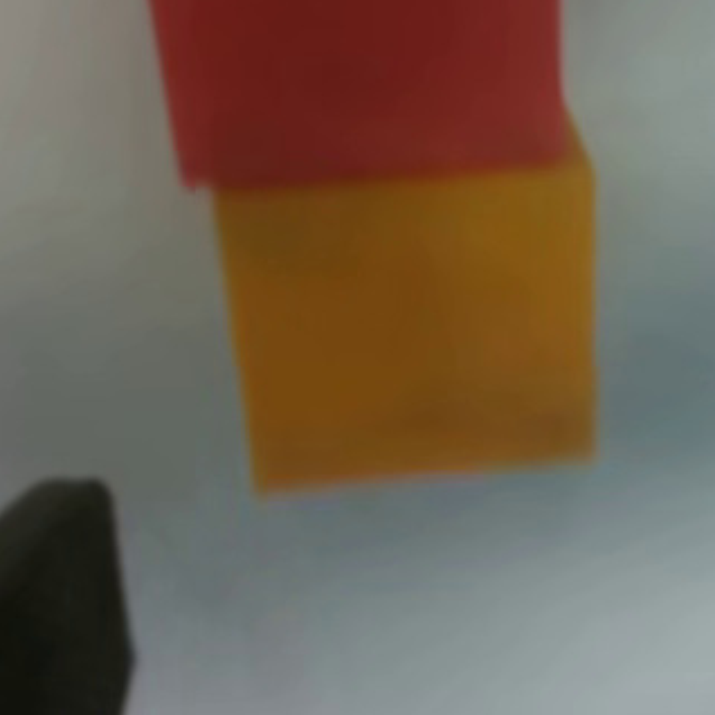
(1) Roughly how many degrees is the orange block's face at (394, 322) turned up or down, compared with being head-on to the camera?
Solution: 31° down.
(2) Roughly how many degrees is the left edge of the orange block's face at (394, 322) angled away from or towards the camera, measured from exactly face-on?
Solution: 3° towards the camera.
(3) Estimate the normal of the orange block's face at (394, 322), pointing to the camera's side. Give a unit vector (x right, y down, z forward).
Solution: x=0.03, y=0.54, z=-0.84
